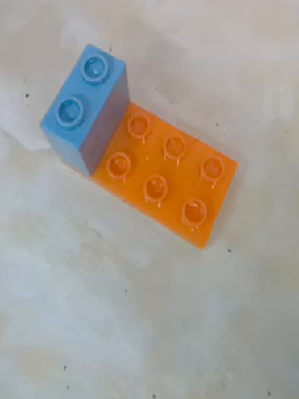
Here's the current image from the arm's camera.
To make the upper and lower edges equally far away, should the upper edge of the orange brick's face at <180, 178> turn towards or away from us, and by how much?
Turn it towards us by 8°
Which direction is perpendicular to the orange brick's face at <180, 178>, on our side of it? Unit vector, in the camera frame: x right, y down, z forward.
[-0.01, -0.10, -0.99]
